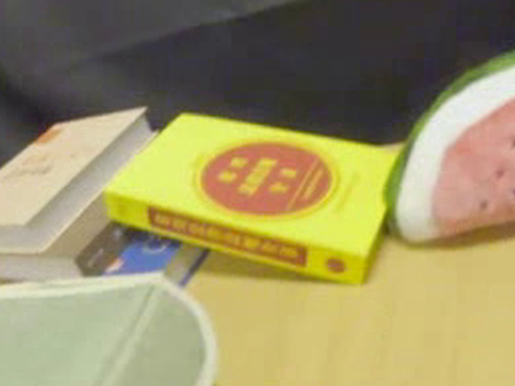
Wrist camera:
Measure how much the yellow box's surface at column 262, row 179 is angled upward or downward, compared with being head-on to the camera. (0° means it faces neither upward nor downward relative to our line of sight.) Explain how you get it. Normal (right, down, forward): [-0.03, -0.76, -0.65]
Result: Up by 50 degrees
